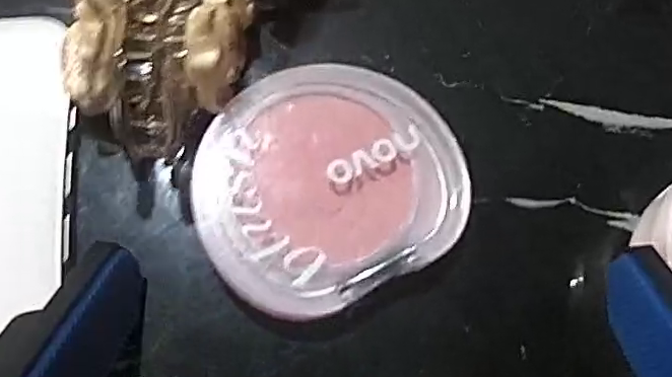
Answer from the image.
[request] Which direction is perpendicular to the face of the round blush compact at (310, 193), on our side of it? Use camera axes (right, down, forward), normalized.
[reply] (0.14, -0.29, -0.95)
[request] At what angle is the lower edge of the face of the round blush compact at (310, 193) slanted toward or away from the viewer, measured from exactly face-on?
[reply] 17° toward the viewer
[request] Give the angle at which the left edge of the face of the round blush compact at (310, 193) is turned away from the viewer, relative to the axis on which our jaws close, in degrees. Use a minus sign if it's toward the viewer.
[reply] -11
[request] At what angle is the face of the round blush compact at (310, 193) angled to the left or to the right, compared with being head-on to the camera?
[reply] 6° to the right
